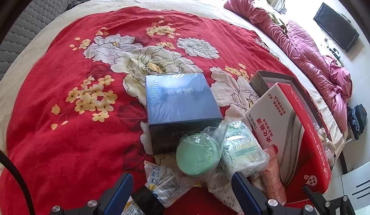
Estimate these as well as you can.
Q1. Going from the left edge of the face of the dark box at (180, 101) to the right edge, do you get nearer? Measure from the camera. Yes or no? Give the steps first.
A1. Normal (right, down, forward): x=0.13, y=-0.62, z=-0.78
Result: No.

